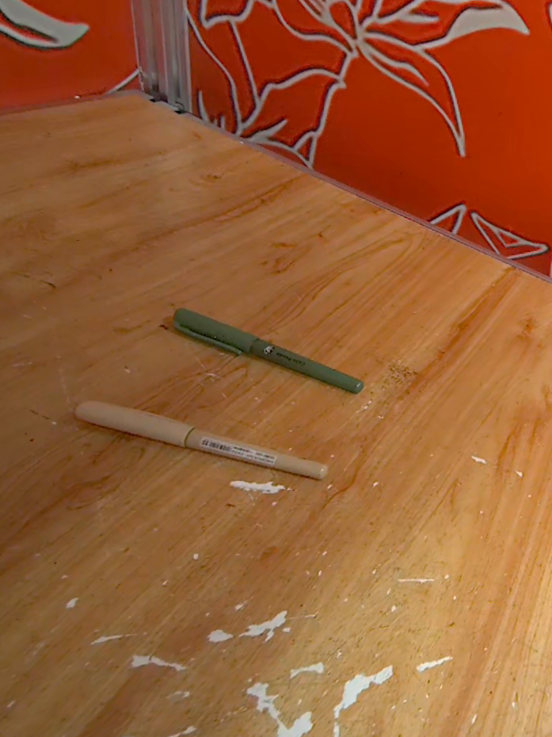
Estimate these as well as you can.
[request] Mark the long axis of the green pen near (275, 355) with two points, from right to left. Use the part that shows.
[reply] (362, 387) and (172, 317)
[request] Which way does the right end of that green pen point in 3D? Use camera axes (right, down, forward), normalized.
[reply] [0.86, 0.36, -0.37]
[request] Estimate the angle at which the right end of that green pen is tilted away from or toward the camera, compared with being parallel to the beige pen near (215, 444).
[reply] toward by 4°
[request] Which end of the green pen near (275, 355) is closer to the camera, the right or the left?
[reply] right
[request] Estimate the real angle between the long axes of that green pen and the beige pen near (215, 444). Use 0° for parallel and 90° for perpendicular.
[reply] 5°
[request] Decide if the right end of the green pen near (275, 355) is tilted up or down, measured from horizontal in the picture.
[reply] down
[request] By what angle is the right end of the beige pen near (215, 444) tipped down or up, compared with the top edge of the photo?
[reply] down by 15°
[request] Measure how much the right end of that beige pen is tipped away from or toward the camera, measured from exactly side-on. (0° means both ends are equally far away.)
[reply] toward by 20°
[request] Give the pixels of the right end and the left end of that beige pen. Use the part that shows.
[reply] (326, 474) and (77, 407)
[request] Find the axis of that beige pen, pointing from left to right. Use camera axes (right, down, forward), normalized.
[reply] [0.89, 0.33, -0.31]
